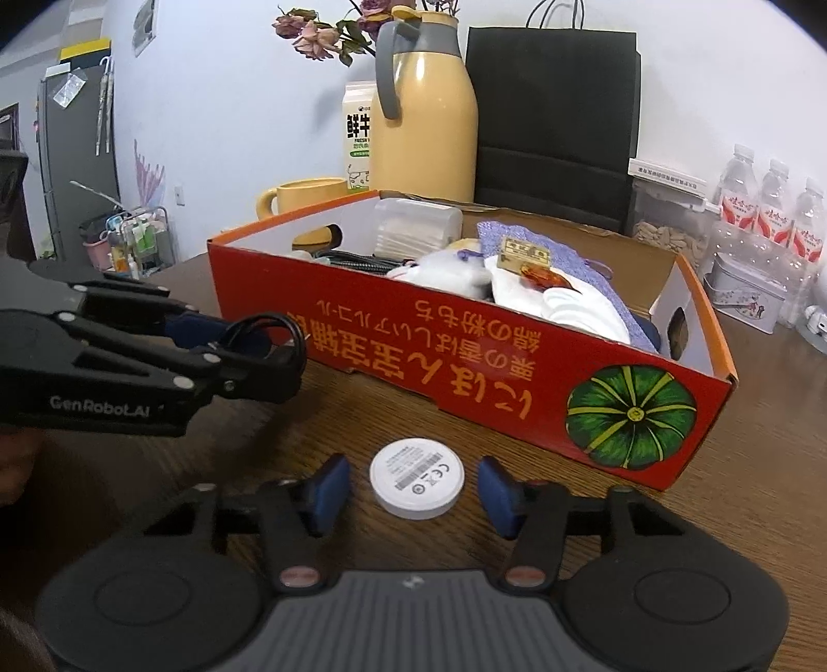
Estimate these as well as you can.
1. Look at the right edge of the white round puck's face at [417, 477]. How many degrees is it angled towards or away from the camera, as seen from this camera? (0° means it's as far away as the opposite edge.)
0 deg.
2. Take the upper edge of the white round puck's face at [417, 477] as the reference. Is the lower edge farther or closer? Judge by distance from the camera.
Closer.
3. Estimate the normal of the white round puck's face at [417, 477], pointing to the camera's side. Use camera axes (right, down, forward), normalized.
[-0.01, -0.81, -0.58]
